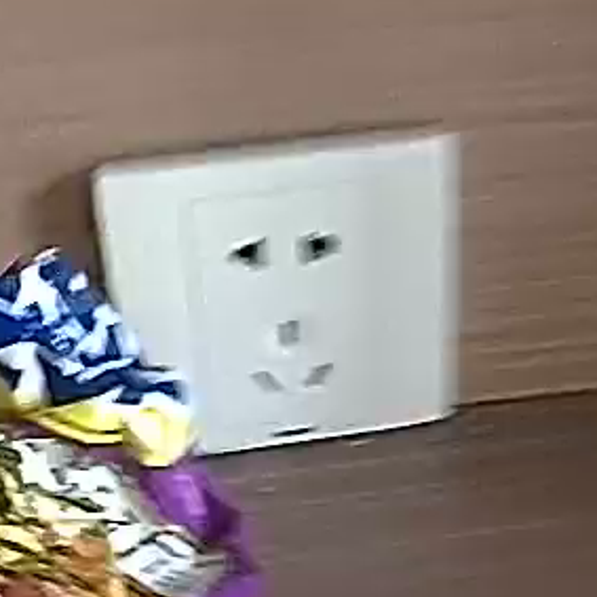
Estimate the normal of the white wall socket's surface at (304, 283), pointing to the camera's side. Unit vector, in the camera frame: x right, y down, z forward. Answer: (0.17, 0.48, -0.86)
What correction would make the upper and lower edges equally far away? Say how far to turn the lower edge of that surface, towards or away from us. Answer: Turn it 28° towards us.
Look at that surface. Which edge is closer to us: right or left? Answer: Left.
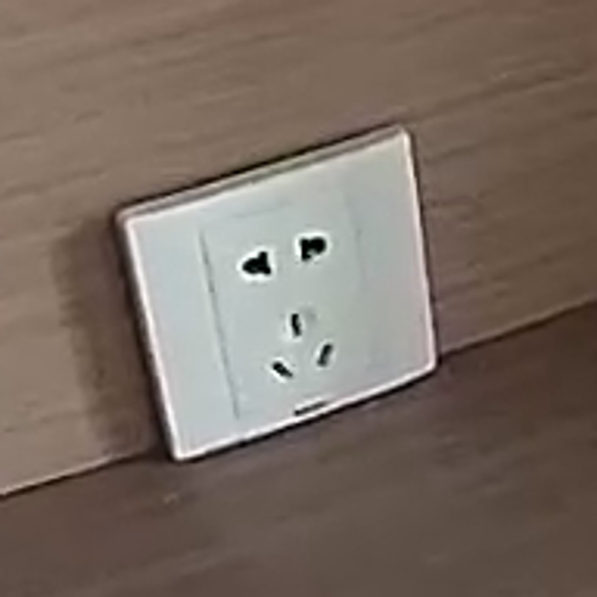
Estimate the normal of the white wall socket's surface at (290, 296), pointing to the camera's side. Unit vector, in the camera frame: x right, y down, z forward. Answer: (0.38, 0.48, -0.79)
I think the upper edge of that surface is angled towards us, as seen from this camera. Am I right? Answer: Yes.
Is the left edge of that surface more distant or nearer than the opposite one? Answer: Nearer.
